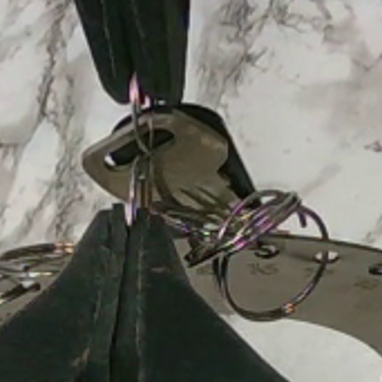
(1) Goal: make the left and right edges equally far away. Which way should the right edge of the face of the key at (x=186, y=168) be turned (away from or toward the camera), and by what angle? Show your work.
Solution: Normal (right, down, forward): x=0.08, y=0.60, z=-0.80
Result: Turn it toward the camera by 5 deg.
